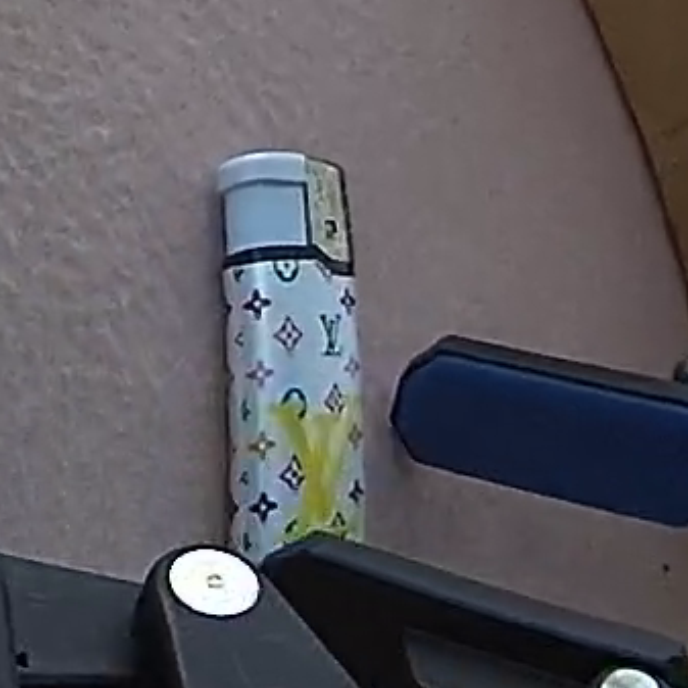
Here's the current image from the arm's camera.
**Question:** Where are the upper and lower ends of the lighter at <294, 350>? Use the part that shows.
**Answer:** <280, 147> and <292, 554>

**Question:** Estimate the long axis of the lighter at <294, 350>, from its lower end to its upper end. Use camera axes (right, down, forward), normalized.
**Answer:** x=-0.10, y=-0.99, z=0.14

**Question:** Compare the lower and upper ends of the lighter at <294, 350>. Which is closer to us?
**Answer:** The lower end

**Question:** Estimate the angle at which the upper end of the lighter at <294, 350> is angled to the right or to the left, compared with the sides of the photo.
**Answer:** To the left by 2°

